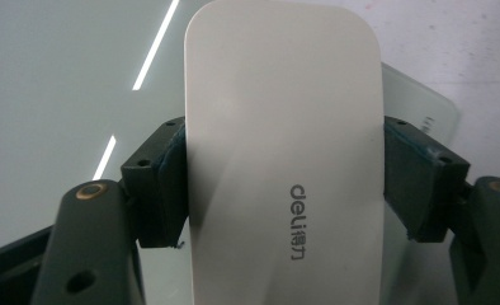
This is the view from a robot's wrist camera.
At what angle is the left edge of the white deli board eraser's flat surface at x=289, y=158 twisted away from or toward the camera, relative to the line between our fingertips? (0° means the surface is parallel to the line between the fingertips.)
Toward the camera by 5°
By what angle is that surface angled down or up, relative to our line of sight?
Down by 5°
